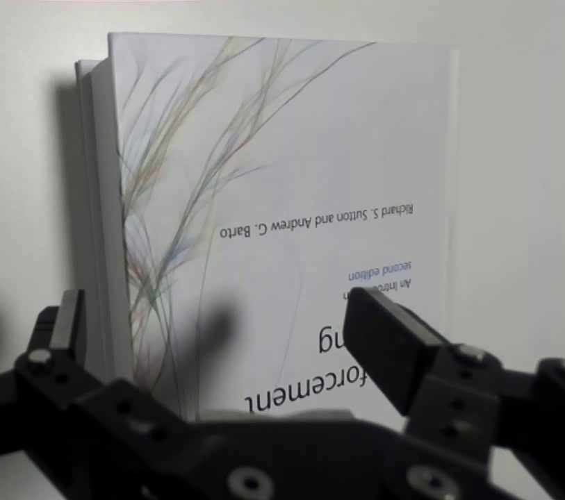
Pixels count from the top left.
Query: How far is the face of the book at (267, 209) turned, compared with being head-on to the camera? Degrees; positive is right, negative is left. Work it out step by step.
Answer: Normal (right, down, forward): [0.65, 0.12, -0.75]
Result: 39
